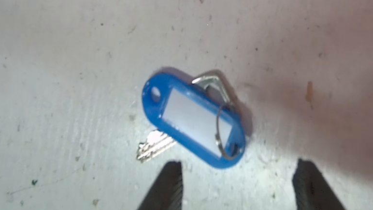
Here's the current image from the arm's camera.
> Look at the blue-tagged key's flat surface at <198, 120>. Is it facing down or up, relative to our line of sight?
Down
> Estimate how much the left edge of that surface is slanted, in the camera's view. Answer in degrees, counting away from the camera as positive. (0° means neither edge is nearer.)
25
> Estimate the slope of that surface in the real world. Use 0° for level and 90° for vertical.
2°
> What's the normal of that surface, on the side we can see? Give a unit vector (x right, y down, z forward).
x=-0.43, y=0.28, z=-0.86
